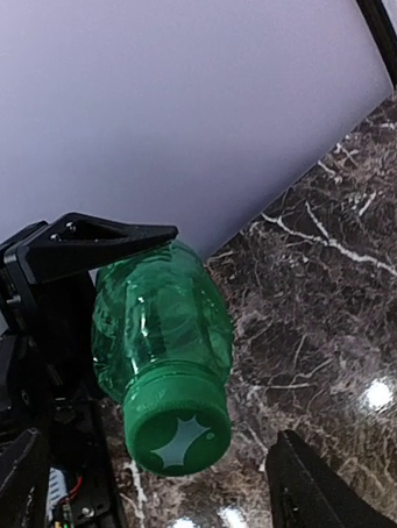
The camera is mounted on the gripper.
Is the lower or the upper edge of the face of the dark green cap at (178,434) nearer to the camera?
the upper edge

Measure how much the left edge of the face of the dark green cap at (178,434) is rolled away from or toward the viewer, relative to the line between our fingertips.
toward the viewer by 2°

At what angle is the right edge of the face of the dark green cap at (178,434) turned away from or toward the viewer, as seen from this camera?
away from the viewer by 5°

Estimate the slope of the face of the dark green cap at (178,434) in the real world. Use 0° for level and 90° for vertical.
67°

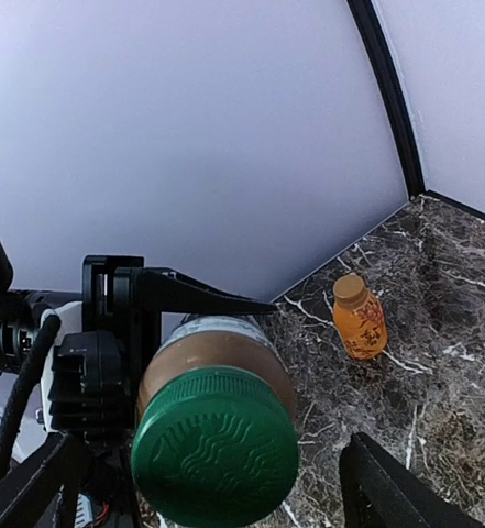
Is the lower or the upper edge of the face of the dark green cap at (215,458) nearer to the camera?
the upper edge

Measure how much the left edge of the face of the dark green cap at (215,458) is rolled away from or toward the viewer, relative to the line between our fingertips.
away from the viewer by 2°

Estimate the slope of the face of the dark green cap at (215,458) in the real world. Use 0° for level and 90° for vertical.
62°

